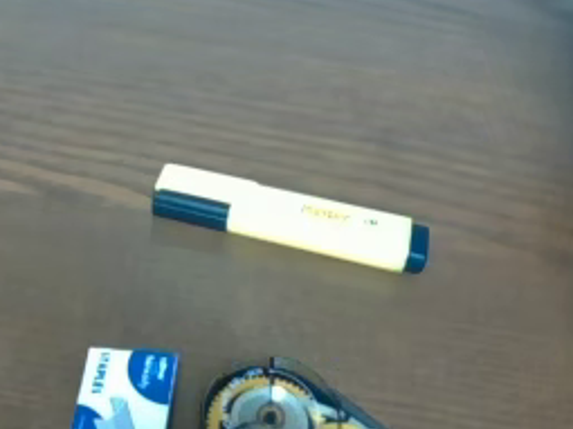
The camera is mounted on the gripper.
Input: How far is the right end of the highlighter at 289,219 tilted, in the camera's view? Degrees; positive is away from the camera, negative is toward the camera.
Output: -1
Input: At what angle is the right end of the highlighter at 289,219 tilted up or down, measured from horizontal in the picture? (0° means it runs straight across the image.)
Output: 13° down.
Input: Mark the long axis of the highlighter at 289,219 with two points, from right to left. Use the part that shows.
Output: 428,252 and 154,188
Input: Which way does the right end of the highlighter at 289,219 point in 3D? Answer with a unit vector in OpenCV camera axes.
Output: [0.97, 0.23, -0.03]
